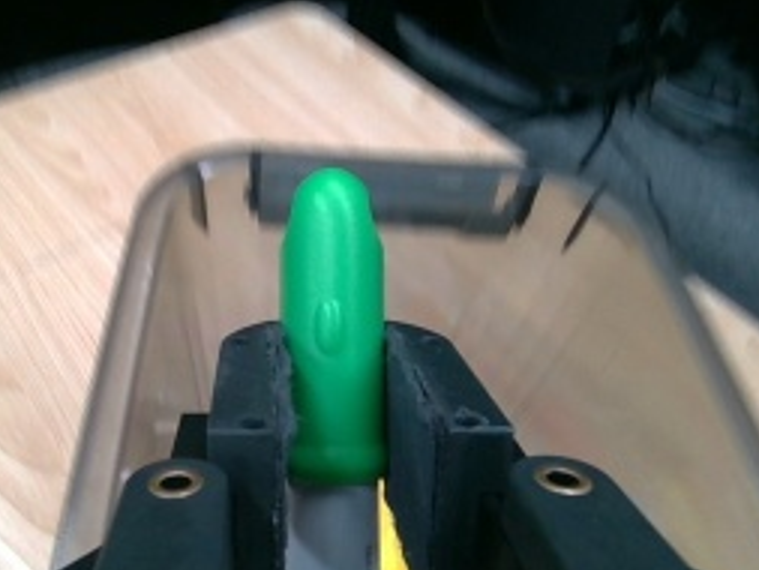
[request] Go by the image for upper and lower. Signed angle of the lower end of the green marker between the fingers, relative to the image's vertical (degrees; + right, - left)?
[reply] 3
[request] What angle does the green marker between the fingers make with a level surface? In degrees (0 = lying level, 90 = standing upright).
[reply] 26 deg
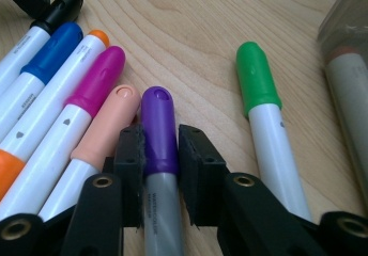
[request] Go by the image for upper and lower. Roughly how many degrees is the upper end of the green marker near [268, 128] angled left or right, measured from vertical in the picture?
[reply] Left by 15 deg
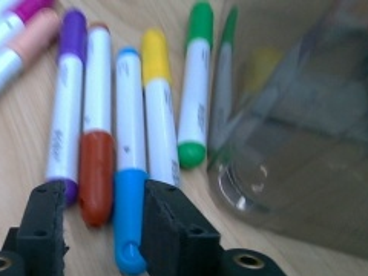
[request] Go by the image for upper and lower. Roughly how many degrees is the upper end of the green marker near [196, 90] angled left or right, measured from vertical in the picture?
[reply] Right by 4 deg
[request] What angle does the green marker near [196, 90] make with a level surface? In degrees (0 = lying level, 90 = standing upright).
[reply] 1 deg
